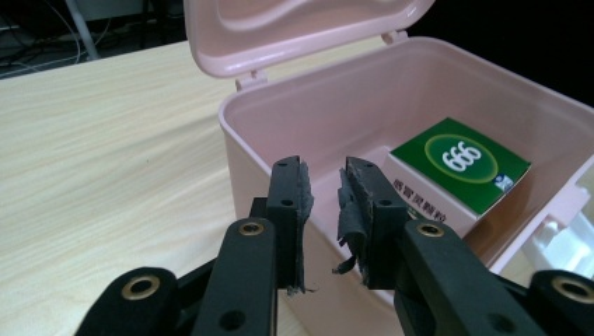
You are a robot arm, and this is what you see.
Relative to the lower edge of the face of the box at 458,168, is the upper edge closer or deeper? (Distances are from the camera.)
Deeper

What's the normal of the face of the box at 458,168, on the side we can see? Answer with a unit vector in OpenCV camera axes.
x=0.03, y=-0.69, z=-0.73

